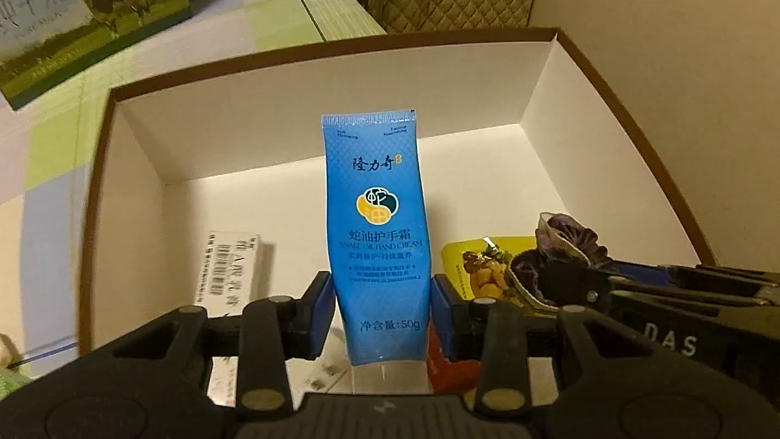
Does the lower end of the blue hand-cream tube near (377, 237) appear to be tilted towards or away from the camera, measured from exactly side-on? towards
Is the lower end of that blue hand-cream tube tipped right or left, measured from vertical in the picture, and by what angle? right by 5°
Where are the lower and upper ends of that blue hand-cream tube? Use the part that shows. (389, 362) and (367, 111)
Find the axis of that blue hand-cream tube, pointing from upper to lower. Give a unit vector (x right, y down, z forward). x=0.09, y=0.92, z=-0.38
